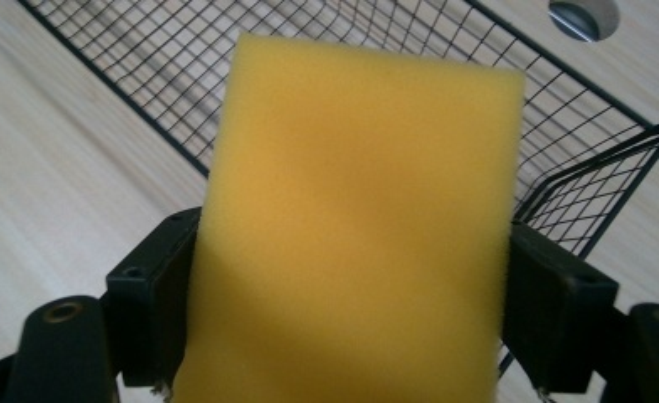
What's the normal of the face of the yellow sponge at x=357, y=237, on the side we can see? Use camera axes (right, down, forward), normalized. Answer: [0.04, -0.07, -1.00]
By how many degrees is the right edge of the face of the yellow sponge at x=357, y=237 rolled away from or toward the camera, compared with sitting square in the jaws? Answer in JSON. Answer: {"direction": "toward", "degrees": 2}
